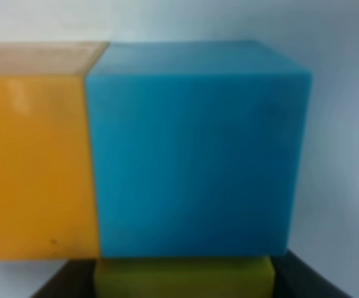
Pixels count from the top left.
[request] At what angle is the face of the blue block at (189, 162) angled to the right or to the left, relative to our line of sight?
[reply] 7 degrees to the right.
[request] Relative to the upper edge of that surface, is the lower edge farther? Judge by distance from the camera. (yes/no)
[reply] Yes.
